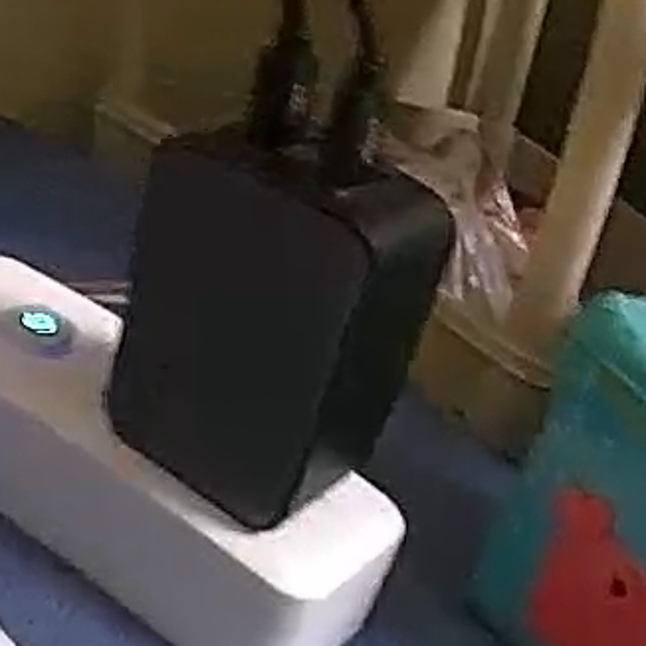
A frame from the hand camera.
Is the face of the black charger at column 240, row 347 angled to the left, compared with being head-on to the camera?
Yes
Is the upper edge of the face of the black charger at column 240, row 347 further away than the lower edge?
No
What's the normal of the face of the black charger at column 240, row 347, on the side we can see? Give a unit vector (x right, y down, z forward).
x=-0.44, y=0.29, z=-0.85
